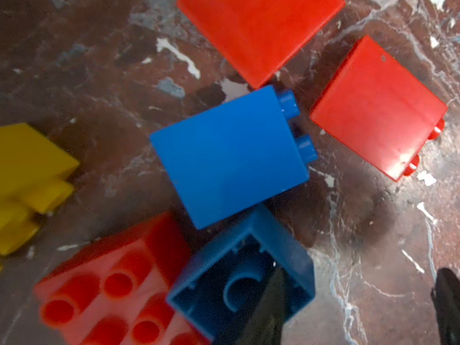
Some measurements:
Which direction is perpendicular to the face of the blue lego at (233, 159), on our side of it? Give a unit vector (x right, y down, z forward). (-0.21, 0.30, -0.93)
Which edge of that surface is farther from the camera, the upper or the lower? lower
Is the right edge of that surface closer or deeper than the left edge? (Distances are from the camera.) closer
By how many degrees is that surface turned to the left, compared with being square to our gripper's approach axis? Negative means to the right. -11
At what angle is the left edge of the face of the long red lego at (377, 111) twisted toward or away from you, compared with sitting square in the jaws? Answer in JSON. {"direction": "toward", "degrees": 11}
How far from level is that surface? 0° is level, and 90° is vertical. 0°
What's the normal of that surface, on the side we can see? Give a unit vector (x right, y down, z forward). (-0.21, 0.31, -0.93)
